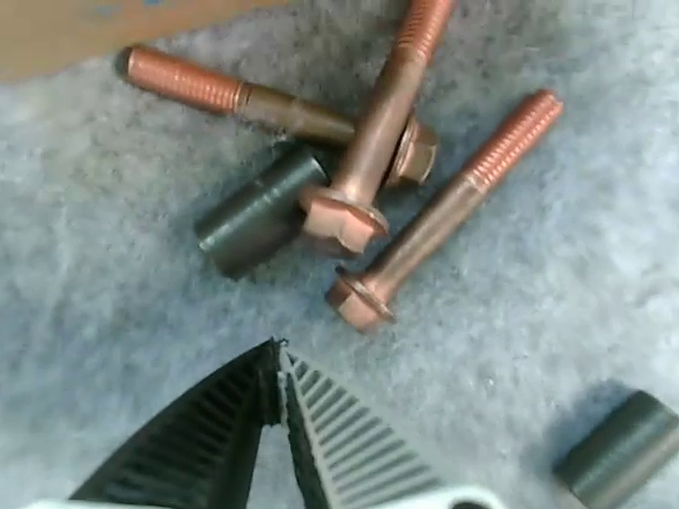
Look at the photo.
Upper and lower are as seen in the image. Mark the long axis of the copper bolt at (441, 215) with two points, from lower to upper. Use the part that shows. (342, 317) and (557, 96)
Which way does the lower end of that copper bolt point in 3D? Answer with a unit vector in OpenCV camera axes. [-0.69, 0.72, -0.06]
